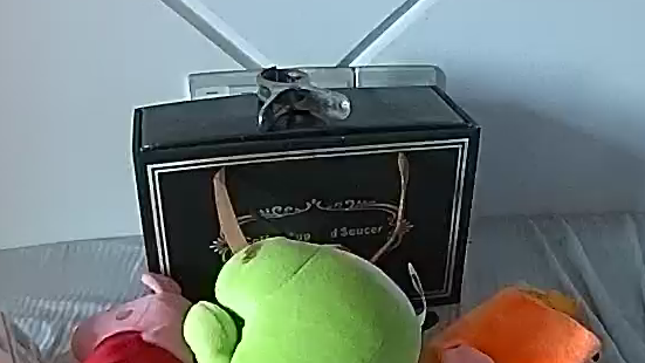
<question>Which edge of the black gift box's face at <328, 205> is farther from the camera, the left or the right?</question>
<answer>the right edge</answer>
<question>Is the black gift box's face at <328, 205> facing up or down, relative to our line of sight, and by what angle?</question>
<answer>down by 28°</answer>
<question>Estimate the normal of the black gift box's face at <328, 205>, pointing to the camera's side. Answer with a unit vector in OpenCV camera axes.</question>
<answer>(0.20, 0.43, -0.88)</answer>
